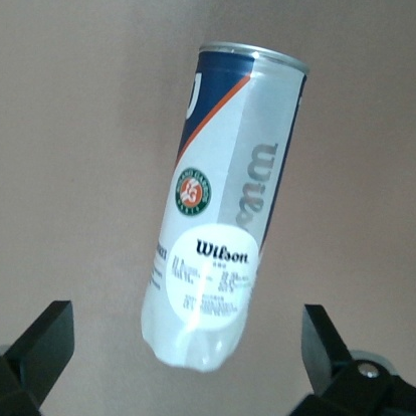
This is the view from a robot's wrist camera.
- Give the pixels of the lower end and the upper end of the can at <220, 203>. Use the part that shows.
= <177, 367> and <260, 47>
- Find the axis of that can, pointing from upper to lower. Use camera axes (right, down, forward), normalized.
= (-0.24, 0.95, 0.21)
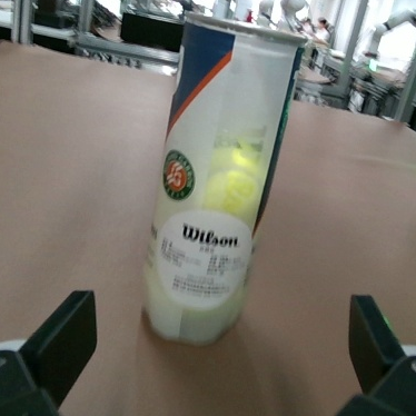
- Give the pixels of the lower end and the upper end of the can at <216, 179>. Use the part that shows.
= <186, 342> and <246, 22>
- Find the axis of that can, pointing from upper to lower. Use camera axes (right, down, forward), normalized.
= (-0.16, 0.89, 0.43)
